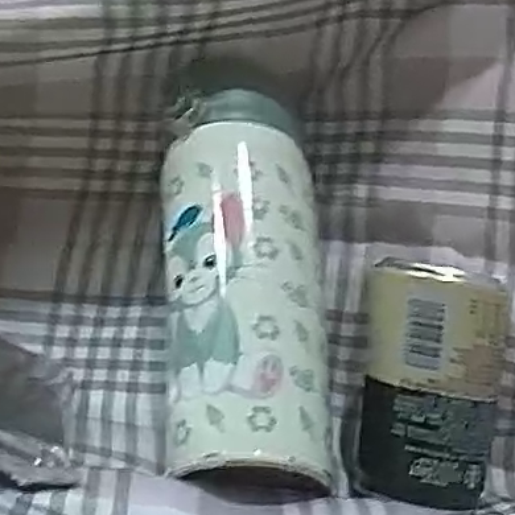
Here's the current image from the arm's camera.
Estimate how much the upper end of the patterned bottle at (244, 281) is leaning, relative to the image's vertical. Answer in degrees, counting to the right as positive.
-1
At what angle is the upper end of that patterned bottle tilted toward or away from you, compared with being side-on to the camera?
away from me by 31 degrees
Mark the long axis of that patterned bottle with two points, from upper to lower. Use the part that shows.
(234, 72) and (243, 492)
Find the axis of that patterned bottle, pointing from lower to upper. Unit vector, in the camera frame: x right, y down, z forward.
(0.00, -0.86, 0.51)
